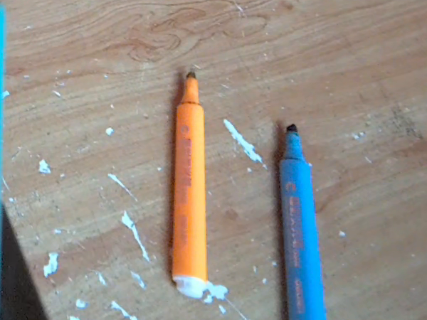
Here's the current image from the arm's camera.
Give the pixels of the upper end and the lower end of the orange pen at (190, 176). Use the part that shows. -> (189, 70) and (190, 297)
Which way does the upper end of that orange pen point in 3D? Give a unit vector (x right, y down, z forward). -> x=0.06, y=-0.91, z=0.41
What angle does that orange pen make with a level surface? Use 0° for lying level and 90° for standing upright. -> 1°
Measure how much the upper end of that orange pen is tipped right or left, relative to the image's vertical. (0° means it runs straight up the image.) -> 0°
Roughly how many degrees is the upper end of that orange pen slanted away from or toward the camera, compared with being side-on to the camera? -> away by 23°
